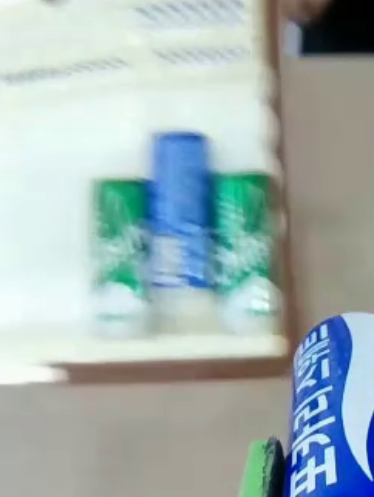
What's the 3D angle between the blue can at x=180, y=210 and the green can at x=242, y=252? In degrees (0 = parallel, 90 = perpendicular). 4°
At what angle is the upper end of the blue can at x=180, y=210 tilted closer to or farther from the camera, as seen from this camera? farther by 7°
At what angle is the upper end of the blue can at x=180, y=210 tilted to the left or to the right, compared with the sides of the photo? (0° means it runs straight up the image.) 0°
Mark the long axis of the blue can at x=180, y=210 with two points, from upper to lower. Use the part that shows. x=180, y=133 and x=181, y=288
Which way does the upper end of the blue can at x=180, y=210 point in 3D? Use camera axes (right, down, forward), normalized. [-0.02, -1.00, 0.05]
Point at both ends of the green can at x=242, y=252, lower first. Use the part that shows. x=249, y=332 and x=237, y=172
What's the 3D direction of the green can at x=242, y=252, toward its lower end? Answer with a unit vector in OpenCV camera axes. [0.08, 1.00, -0.02]
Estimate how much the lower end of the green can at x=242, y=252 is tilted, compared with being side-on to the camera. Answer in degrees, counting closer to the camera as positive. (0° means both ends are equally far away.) 0
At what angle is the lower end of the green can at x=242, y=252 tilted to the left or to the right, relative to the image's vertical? right by 4°
